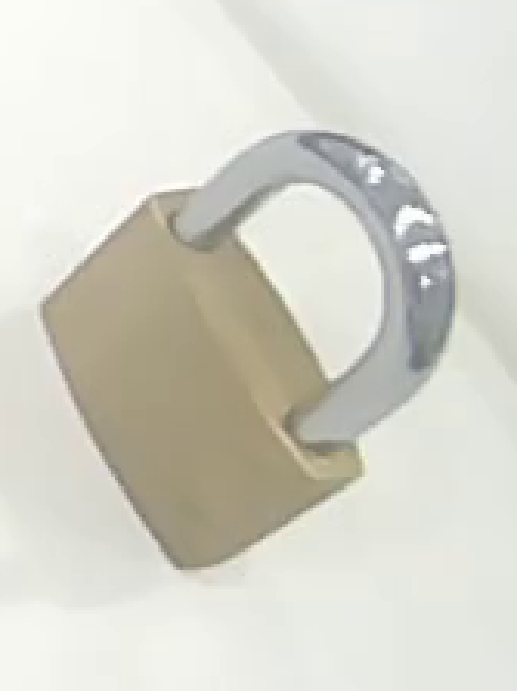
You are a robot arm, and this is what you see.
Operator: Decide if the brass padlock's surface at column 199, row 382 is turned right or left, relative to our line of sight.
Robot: Left.
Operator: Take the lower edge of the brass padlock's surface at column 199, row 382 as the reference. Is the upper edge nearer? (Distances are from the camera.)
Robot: Yes.
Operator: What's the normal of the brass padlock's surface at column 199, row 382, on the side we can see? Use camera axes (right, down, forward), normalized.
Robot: x=-0.68, y=0.18, z=-0.71
